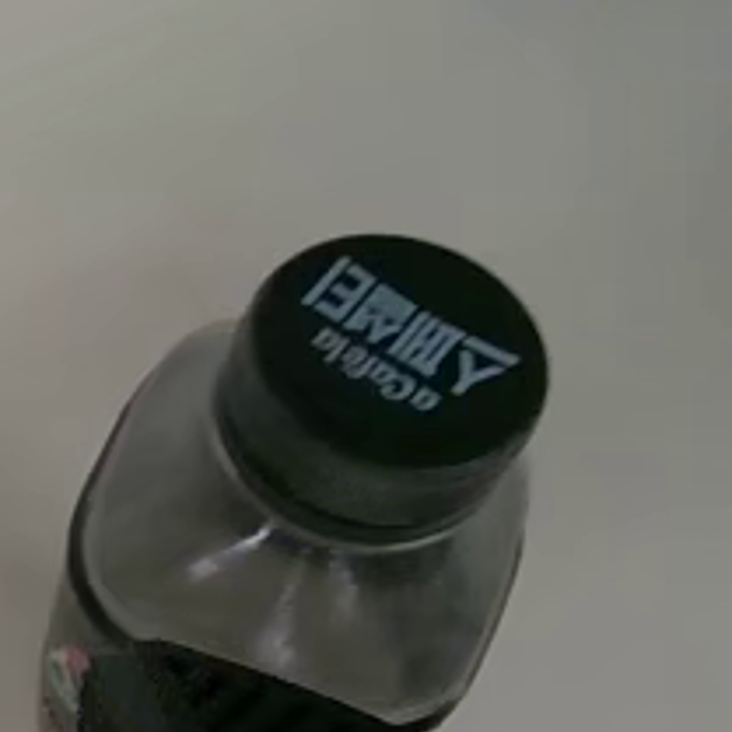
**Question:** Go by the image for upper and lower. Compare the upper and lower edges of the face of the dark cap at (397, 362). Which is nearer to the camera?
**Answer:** Lower

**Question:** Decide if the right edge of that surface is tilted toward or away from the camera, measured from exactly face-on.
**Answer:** Away

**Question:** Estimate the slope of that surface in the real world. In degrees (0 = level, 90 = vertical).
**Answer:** 1°

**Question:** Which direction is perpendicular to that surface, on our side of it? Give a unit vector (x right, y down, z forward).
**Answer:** [0.29, -0.54, -0.79]

